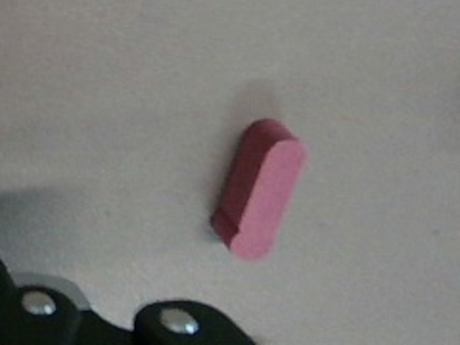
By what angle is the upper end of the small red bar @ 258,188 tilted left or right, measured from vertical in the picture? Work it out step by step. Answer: Ends: upper 282,122; lower 234,256
Result: 20 degrees right
